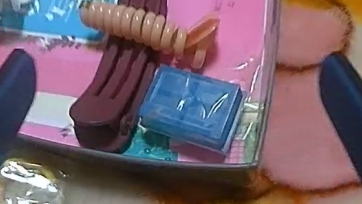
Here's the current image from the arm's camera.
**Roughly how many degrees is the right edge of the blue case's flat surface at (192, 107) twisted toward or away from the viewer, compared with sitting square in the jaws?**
Toward the viewer by 11°.

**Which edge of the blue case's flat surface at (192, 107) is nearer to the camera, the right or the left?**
The right edge.

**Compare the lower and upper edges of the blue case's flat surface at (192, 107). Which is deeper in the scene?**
The upper edge.

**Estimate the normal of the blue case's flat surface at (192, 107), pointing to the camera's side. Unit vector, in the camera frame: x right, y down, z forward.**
[-0.19, -0.38, -0.91]

